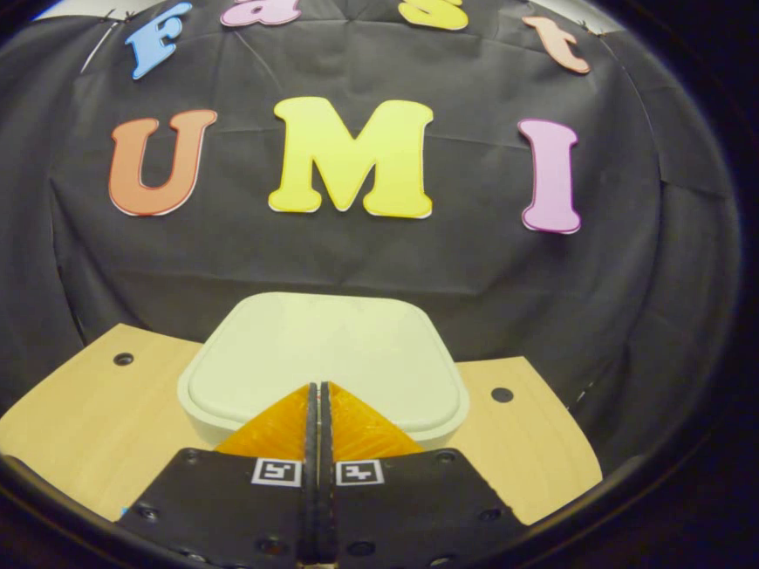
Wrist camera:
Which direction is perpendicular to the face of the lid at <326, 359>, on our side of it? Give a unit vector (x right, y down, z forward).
x=0.13, y=-0.91, z=-0.39
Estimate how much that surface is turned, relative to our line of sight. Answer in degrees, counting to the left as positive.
-5
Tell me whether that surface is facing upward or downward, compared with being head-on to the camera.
Up
